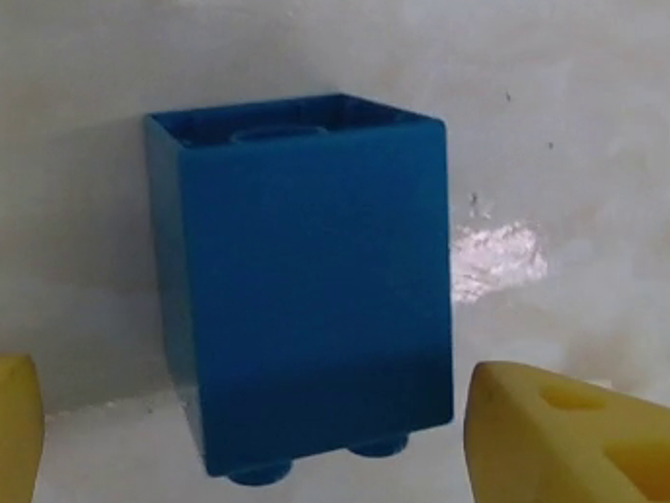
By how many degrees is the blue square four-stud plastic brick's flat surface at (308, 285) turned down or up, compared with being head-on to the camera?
19° down
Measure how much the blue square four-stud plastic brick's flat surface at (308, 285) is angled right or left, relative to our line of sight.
20° right
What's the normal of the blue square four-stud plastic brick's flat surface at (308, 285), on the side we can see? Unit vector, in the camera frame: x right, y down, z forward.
x=0.36, y=0.26, z=-0.90
